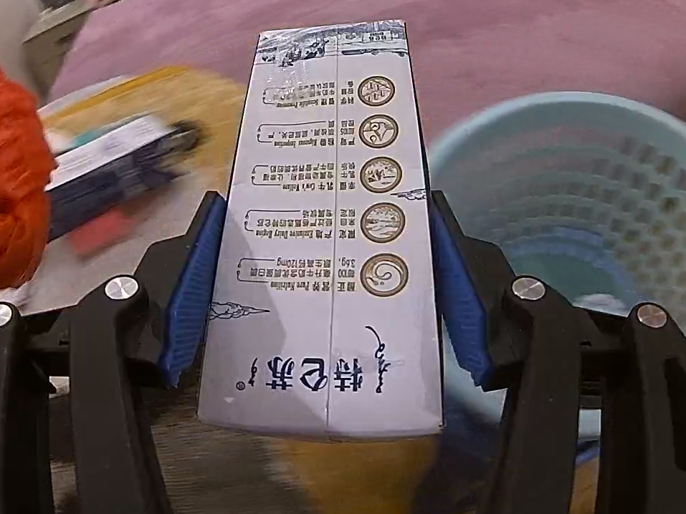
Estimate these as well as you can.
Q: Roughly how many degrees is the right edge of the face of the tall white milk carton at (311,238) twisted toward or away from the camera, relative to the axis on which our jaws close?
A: 5 degrees toward
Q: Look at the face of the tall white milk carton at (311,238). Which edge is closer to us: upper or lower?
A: Lower
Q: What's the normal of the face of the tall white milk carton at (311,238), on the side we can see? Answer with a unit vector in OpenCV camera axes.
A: [-0.06, -0.34, -0.94]
